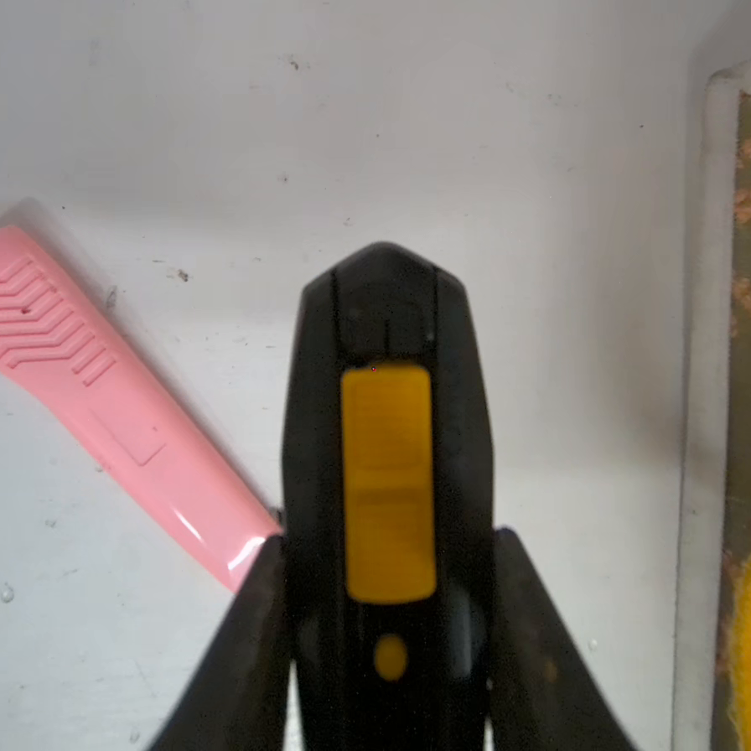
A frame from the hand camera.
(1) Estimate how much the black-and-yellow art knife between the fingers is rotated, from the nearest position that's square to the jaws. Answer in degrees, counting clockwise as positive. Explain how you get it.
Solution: Ends: upper [381, 245]; lower [396, 749]
Axis, lower to upper (right, down, forward): [-0.03, -1.00, -0.03]
Fingers: [0.00, -0.64, 0.77]
Result: -2
